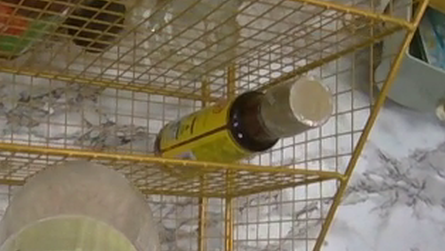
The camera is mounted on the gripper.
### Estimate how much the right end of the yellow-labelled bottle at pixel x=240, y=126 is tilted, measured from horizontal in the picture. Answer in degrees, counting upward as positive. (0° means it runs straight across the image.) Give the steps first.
Ends: right x=332, y=99; left x=156, y=151
Result: 17

